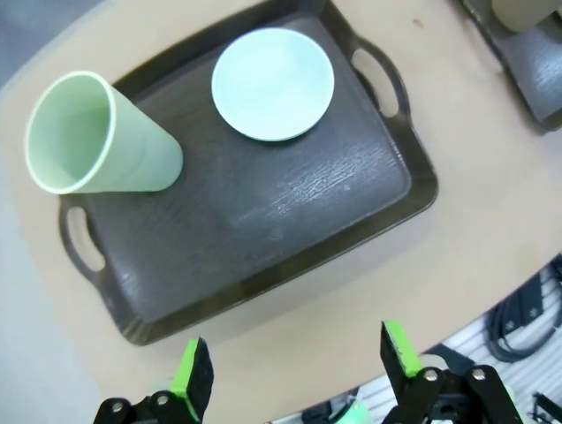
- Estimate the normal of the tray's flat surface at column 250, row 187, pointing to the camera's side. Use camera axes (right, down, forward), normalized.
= x=-0.06, y=0.03, z=-1.00
